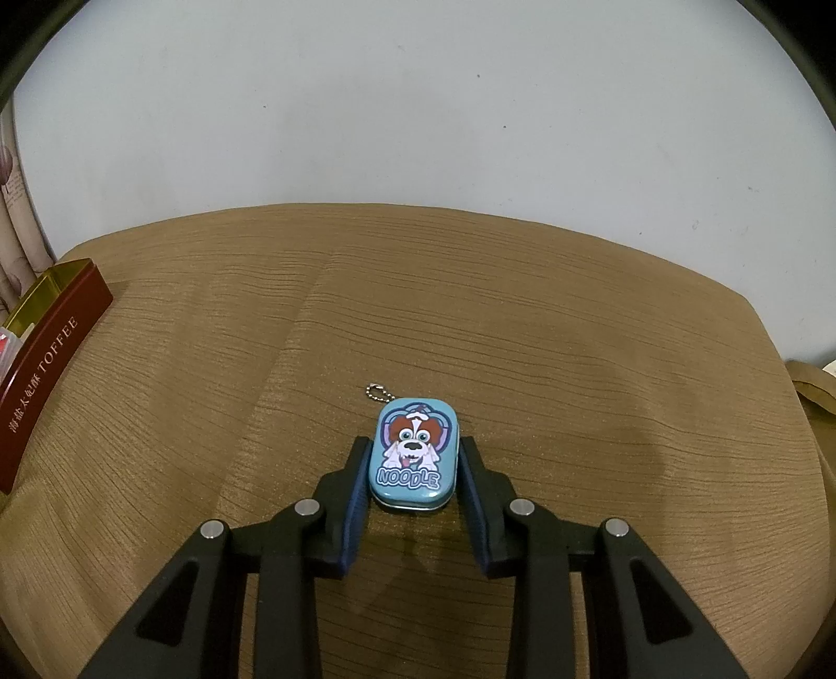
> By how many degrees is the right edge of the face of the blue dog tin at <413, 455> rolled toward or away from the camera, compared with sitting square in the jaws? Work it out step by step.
Normal (right, down, forward): [0.04, -0.67, -0.74]
Line between the fingertips: [1.00, 0.00, 0.00]
Result: 2° away
